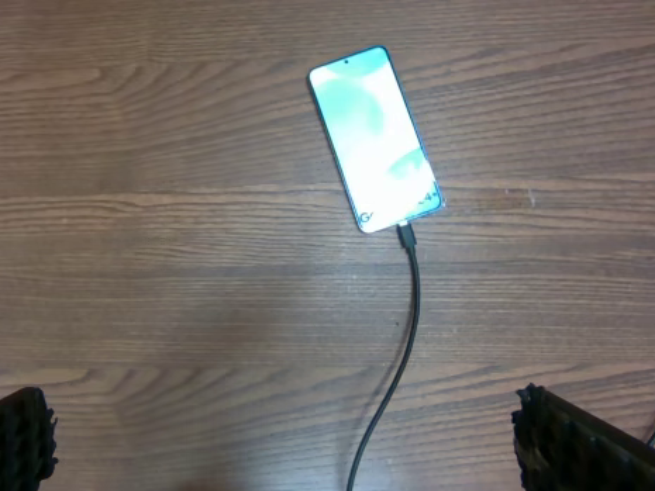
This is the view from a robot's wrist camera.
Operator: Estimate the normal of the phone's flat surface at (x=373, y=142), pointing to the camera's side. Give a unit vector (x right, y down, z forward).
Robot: [0.04, -0.06, -1.00]
